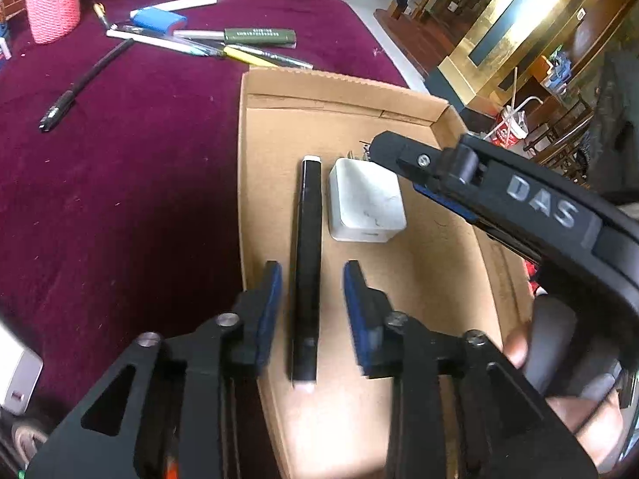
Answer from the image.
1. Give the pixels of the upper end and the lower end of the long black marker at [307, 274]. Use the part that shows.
[312, 156] and [302, 390]
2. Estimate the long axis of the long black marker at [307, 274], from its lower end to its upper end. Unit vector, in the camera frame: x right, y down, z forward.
(0.02, -0.94, 0.35)
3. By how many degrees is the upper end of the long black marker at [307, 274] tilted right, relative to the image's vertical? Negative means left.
2
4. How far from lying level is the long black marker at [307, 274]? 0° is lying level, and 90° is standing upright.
0 degrees
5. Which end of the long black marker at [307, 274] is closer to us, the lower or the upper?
lower
